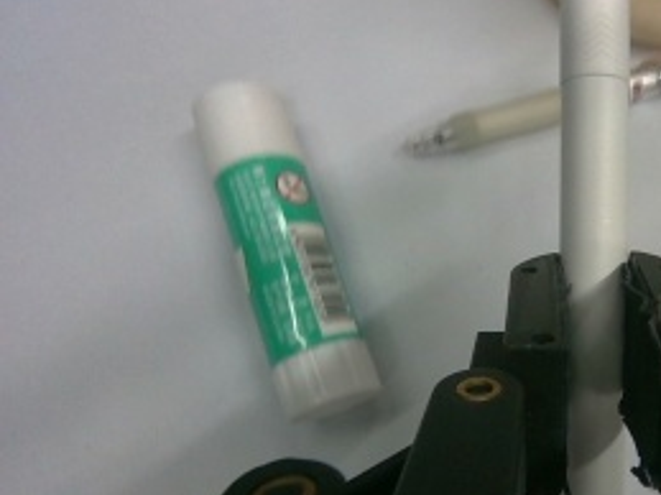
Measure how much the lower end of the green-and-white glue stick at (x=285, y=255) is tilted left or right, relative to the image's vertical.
17 degrees right.

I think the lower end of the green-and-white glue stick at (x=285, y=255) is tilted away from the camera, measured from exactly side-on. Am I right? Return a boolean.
False

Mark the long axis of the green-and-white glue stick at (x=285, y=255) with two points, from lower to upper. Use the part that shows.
(x=332, y=412) and (x=234, y=83)

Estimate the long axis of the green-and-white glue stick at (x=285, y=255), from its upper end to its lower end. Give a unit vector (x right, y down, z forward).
[0.26, 0.89, -0.38]

